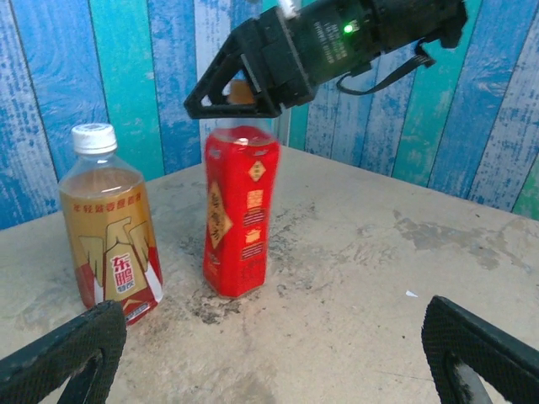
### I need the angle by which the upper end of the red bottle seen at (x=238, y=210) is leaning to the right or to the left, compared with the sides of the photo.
2 deg right

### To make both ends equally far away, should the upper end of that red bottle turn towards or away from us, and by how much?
Turn it 30 deg away from us

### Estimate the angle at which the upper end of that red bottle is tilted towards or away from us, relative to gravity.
1 deg away

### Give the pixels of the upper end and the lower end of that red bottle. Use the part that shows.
(x=241, y=124) and (x=236, y=297)

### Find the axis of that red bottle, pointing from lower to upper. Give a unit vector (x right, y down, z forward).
(0.07, -0.90, -0.44)

